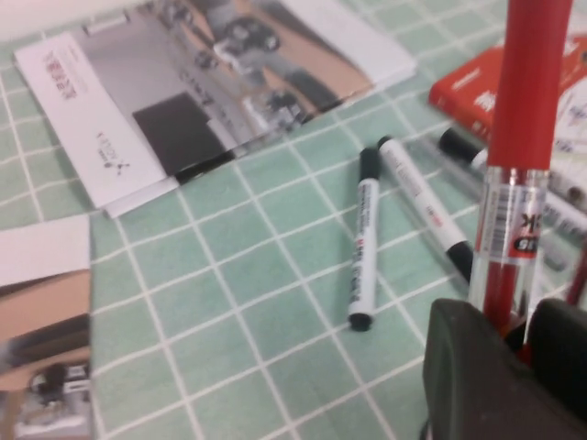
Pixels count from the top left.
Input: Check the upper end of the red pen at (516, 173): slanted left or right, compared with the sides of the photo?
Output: Right.
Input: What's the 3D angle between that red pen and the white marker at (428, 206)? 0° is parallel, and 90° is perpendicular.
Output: 55°.
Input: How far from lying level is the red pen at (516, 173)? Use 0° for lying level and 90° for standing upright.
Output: 48°.
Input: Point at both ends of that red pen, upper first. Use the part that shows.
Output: (543, 0) and (492, 332)
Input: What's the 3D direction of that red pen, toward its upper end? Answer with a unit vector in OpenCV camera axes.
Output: x=0.06, y=-0.98, z=-0.21
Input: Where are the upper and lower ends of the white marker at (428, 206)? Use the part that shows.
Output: (382, 138) and (477, 277)
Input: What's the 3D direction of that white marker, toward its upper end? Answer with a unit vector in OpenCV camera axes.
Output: x=-0.35, y=-0.73, z=0.58
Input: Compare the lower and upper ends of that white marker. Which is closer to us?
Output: Lower.
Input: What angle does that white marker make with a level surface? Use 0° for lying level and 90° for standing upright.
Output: 2°.
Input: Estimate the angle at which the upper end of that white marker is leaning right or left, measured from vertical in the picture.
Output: Left by 35°.
